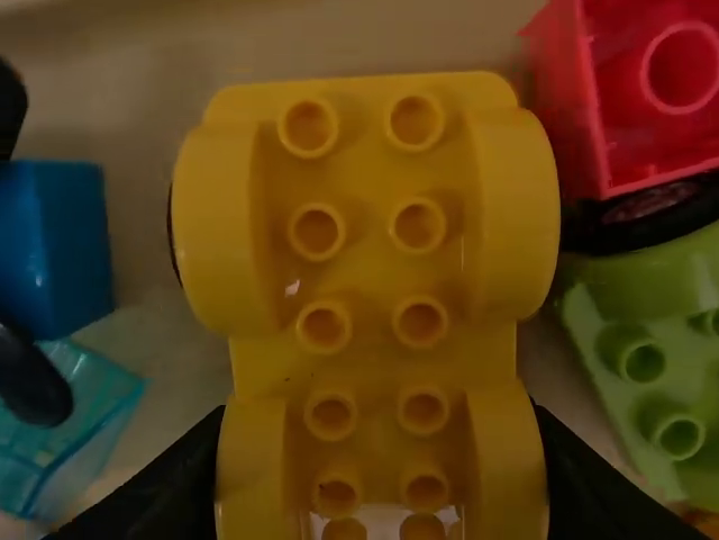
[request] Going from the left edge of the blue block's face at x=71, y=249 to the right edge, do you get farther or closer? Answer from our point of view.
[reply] Farther.
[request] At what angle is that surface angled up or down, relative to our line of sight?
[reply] Up by 3°.
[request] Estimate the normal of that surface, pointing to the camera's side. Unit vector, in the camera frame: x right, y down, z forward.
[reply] x=1.00, y=-0.02, z=-0.03
